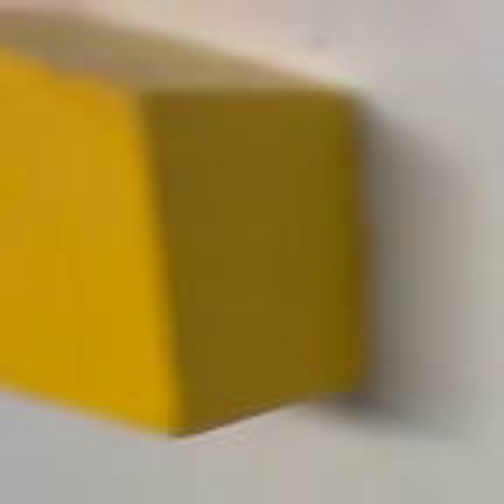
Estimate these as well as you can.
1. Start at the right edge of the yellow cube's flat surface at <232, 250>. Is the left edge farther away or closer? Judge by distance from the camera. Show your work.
Normal (right, down, forward): x=0.75, y=0.16, z=-0.64
Result: closer
